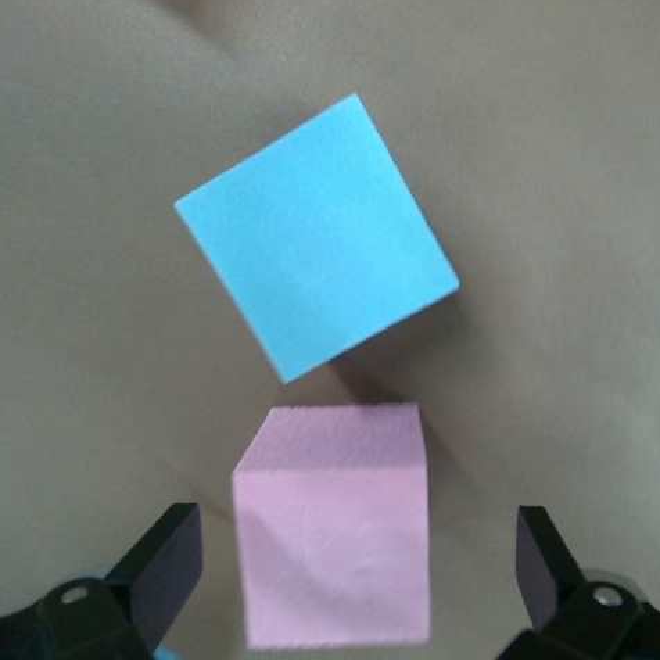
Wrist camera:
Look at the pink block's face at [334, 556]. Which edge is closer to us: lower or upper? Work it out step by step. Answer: Normal (right, down, forward): (-0.10, 0.17, -0.98)
Result: upper
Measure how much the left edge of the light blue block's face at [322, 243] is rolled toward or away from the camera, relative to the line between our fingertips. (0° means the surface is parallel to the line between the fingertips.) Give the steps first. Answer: Normal (right, down, forward): (-0.12, 0.18, -0.98)
Line between the fingertips: (0.99, -0.02, -0.12)
Result: away by 1°
